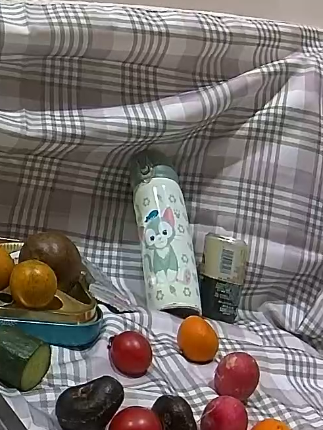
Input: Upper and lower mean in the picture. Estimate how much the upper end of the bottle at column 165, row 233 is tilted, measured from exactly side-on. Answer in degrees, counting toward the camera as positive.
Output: -26
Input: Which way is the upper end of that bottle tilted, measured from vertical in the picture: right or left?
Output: Left
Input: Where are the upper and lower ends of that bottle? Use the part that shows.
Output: column 148, row 150 and column 175, row 316
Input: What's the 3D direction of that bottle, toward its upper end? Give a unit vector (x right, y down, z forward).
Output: x=-0.14, y=-0.88, z=0.45
